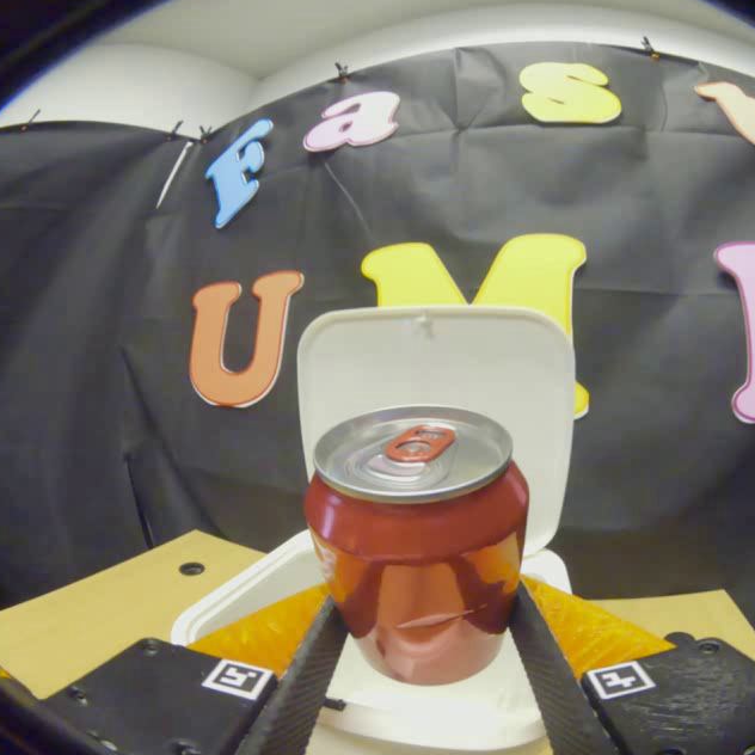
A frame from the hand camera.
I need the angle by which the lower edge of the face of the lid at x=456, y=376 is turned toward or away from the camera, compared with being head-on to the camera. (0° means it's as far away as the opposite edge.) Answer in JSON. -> {"direction": "away", "degrees": 7}
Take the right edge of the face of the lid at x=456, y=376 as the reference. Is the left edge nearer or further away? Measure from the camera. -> Further away.
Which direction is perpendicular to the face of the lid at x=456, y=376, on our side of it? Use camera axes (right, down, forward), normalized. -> x=-0.35, y=0.12, z=-0.93
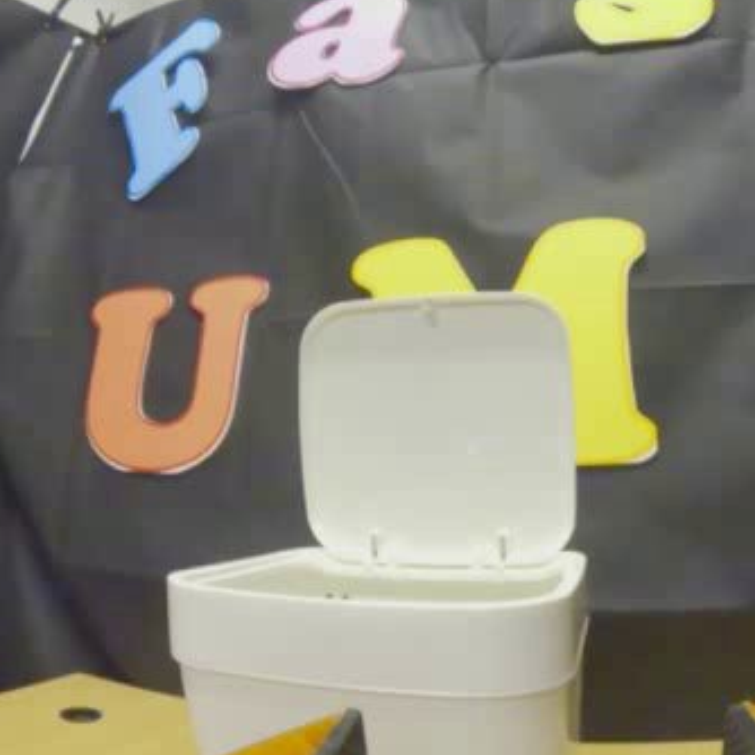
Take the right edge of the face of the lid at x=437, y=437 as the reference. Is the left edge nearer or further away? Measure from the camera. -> Further away.
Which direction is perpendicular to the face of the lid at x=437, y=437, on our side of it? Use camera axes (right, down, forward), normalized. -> x=-0.33, y=-0.03, z=-0.94
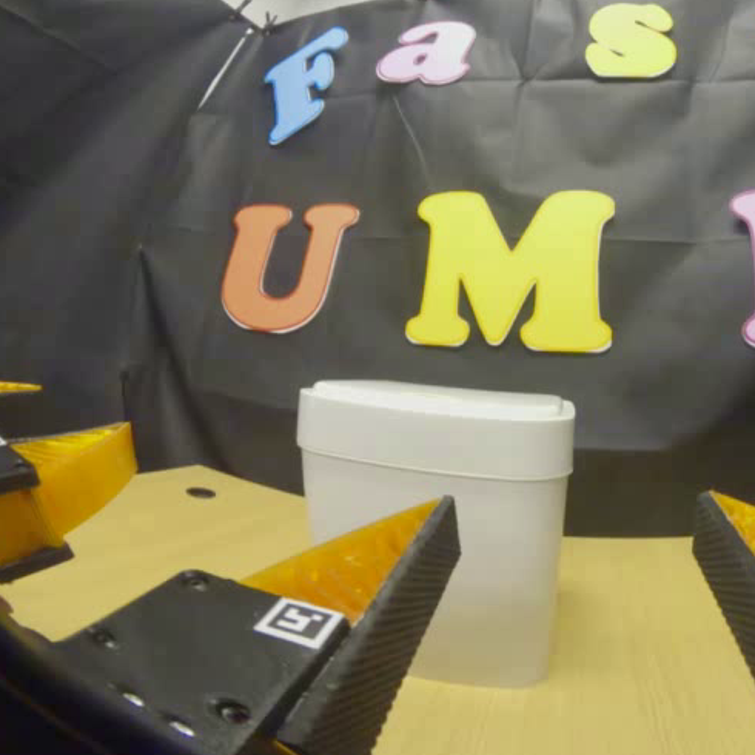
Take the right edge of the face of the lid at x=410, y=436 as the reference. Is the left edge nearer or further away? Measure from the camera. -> Further away.
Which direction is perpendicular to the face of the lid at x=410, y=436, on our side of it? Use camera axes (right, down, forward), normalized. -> x=-0.31, y=0.02, z=-0.95
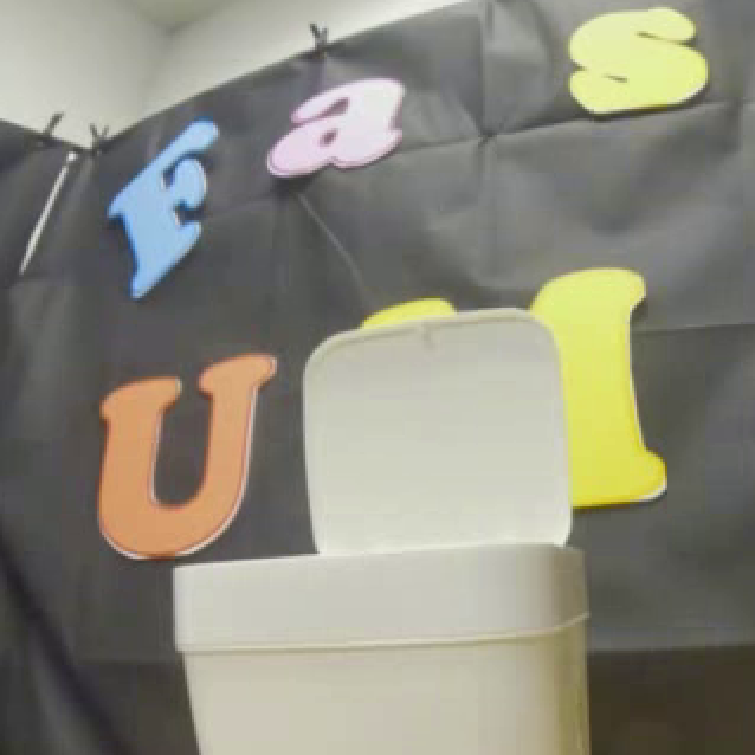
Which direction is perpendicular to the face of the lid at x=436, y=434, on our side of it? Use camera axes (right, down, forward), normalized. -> x=-0.36, y=-0.20, z=-0.91
